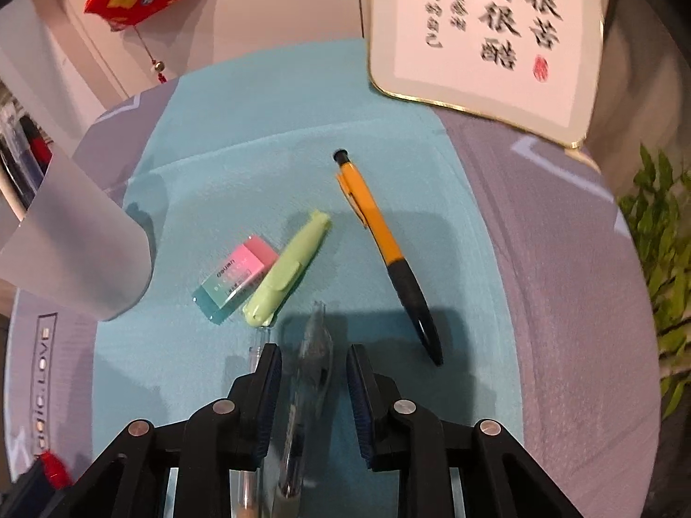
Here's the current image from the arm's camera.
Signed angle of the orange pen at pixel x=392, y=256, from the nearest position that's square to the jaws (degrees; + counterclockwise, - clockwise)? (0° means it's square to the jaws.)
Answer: 24
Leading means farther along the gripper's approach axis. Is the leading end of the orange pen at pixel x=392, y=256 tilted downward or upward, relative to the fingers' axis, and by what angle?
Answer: 51 degrees upward
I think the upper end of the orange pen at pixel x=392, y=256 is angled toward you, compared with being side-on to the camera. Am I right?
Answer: No
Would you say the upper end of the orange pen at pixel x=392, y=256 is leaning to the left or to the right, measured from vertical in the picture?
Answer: To the left
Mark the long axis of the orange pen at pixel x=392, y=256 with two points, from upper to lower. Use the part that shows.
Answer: x=333, y=152 and x=442, y=364
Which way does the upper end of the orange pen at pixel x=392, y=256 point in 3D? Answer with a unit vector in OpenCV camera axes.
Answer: x=-0.37, y=-0.83, z=0.41
